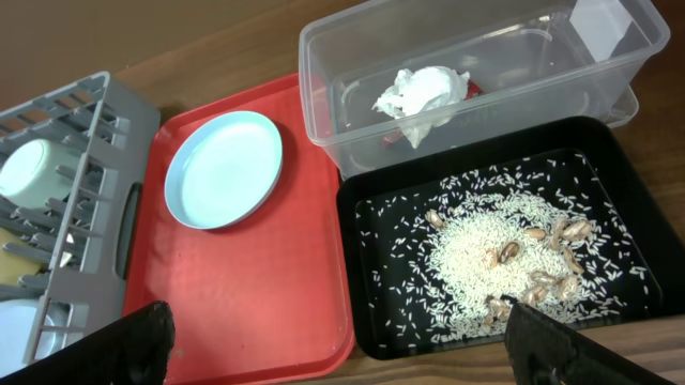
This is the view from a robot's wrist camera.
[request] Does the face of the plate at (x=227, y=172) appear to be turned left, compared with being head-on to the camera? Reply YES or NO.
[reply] YES
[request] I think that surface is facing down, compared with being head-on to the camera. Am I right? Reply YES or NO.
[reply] NO
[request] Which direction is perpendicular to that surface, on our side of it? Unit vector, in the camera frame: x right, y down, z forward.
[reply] [-0.30, -0.43, -0.85]
